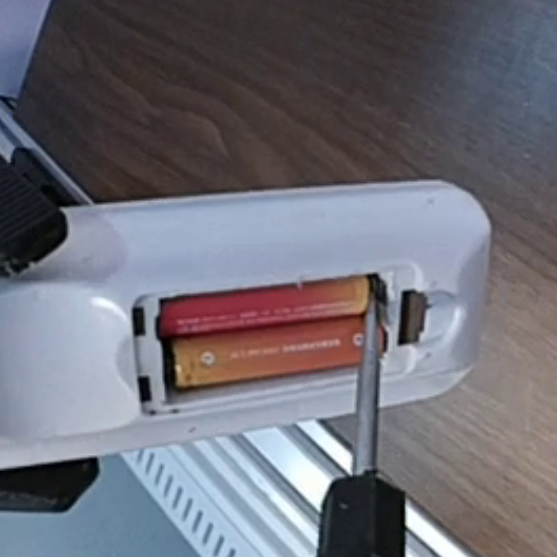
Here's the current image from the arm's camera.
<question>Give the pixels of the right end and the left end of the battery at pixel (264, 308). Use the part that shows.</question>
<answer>(371, 294) and (157, 321)</answer>
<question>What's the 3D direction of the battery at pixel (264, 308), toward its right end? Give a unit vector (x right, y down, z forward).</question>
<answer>x=0.94, y=-0.10, z=0.34</answer>
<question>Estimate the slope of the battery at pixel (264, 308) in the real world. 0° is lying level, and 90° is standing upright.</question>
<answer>63°.</answer>
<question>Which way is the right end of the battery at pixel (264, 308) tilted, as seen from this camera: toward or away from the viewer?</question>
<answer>Away.</answer>
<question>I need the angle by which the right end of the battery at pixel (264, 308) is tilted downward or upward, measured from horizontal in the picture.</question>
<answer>Up by 7°.</answer>
